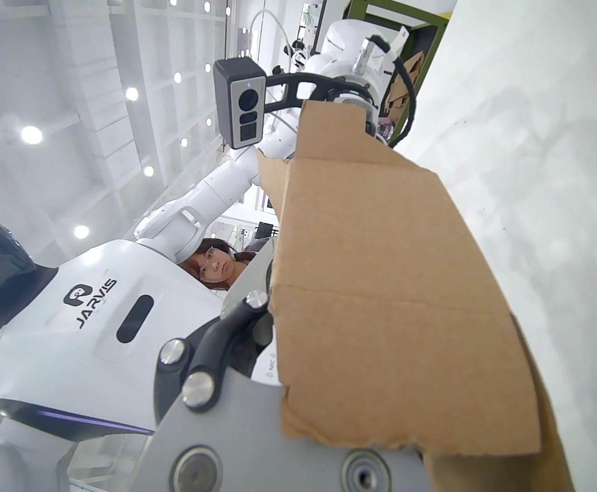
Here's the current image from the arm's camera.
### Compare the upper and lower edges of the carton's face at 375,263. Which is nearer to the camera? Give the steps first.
Normal (right, down, forward): x=0.07, y=-0.59, z=-0.81
Result: Lower.

